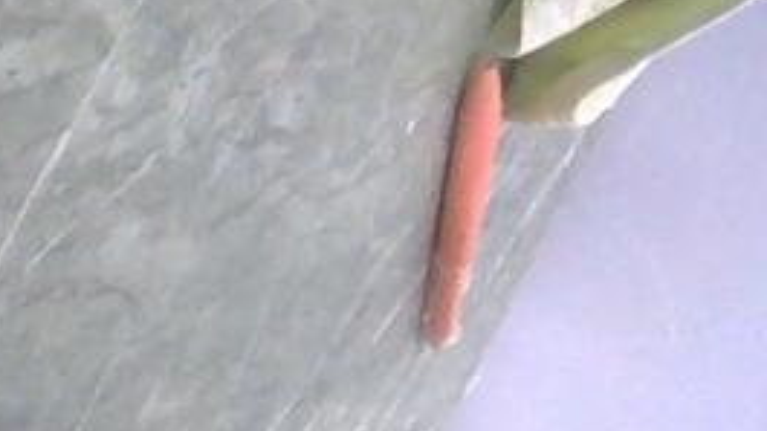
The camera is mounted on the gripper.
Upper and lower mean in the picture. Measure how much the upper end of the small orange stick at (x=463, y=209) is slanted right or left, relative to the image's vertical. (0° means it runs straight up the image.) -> 11 deg right
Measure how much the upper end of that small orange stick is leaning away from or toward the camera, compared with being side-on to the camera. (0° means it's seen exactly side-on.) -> 49 deg toward the camera
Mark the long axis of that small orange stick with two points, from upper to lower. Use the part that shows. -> (x=490, y=65) and (x=437, y=348)
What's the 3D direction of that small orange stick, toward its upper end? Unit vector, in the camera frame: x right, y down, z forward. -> x=0.04, y=-0.65, z=-0.75
